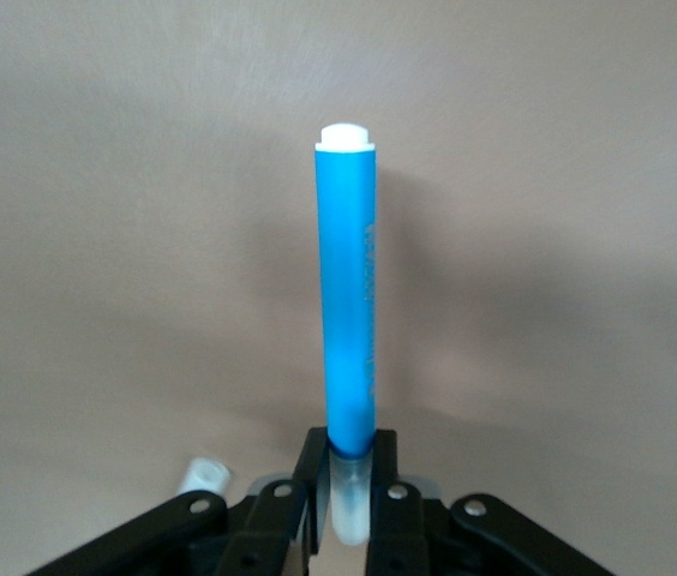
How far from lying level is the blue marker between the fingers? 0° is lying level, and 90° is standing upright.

10°

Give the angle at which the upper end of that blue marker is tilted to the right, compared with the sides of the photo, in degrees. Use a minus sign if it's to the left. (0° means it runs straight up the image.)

-1

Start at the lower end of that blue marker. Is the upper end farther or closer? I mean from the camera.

closer

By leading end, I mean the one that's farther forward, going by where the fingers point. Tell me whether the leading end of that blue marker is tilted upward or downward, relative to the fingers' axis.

downward

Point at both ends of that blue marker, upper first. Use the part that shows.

x=346, y=124 and x=353, y=543

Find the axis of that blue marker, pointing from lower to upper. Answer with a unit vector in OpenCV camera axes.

x=-0.02, y=-0.91, z=-0.42

